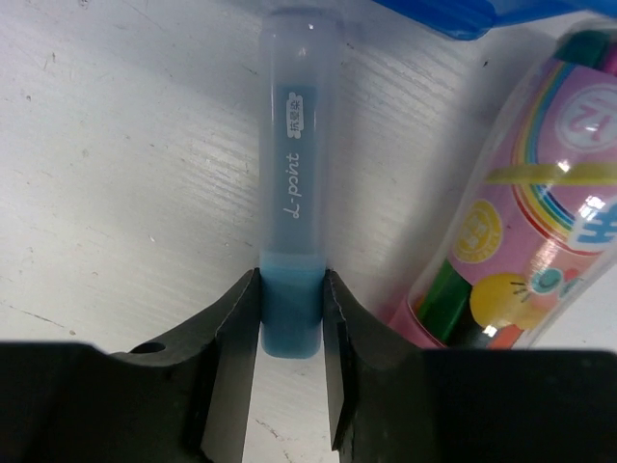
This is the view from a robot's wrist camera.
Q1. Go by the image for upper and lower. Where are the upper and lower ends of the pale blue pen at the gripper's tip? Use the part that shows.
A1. column 299, row 8 and column 288, row 356

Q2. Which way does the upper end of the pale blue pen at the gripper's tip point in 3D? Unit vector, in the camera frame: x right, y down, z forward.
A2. x=0.04, y=-0.95, z=-0.31

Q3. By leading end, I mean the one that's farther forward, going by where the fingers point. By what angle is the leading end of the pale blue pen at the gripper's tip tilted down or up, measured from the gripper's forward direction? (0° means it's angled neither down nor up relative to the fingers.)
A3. 58 deg up.

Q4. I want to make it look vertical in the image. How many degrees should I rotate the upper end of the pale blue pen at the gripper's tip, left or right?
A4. Turn it 2 deg left.

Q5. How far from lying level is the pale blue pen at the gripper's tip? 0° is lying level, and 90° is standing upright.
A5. 5 deg.

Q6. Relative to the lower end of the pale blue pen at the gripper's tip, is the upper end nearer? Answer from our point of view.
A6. Yes.

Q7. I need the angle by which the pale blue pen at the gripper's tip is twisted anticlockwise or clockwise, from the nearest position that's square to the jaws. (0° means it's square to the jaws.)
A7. 2 deg clockwise.

